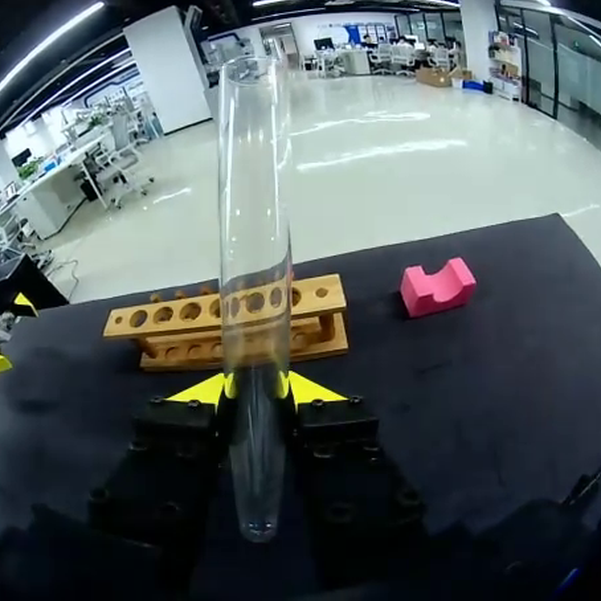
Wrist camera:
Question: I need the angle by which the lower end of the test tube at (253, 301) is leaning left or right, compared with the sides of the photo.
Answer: 1 degree right

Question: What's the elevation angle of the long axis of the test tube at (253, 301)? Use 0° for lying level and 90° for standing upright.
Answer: 38 degrees

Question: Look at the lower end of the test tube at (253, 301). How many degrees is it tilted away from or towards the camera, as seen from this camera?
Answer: 0 degrees

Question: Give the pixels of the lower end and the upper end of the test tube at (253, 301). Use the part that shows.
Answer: (260, 542) and (253, 57)

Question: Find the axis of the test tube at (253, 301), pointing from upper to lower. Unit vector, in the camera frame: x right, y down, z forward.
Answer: (0.02, 1.00, 0.00)

